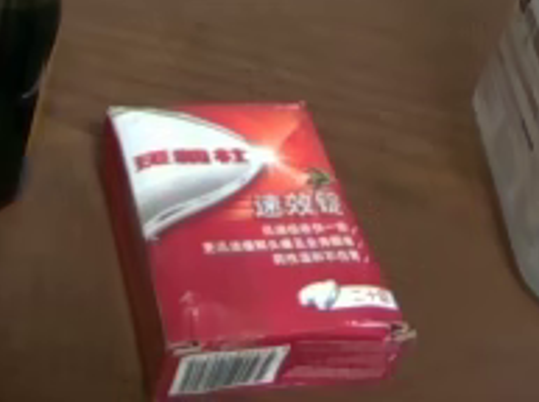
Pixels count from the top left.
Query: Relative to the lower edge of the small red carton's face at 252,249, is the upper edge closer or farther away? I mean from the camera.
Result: farther away
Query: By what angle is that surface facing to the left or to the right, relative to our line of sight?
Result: to the right by 16°
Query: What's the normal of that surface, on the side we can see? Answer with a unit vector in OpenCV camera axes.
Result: (0.24, -0.60, -0.77)
